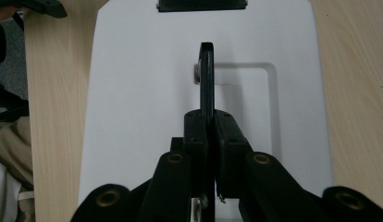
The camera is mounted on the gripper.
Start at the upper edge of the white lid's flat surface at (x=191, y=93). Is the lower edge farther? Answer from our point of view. no
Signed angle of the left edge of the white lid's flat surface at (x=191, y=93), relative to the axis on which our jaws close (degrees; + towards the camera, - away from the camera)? -3
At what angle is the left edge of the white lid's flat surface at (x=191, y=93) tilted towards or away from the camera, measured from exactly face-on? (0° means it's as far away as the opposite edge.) 1° away
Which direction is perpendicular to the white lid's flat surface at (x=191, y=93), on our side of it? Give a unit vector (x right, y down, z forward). [-0.02, -0.08, -1.00]
